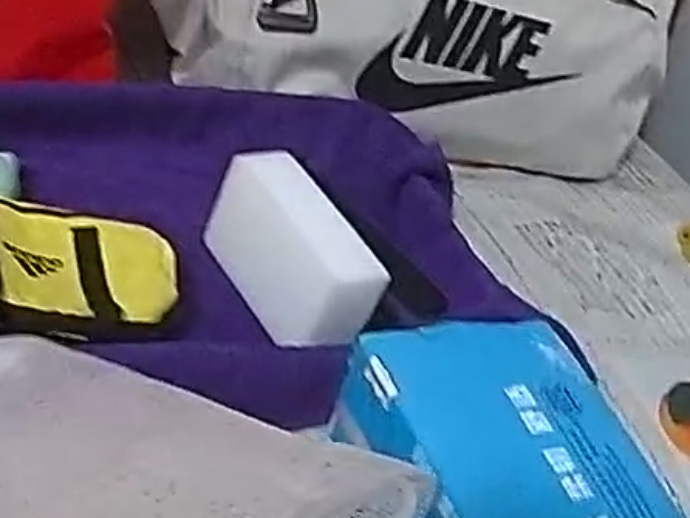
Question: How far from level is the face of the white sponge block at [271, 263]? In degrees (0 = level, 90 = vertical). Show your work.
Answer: Normal (right, down, forward): x=-0.73, y=0.08, z=-0.68
Up: x=0.24, y=-0.79, z=-0.56
Result: 82 degrees

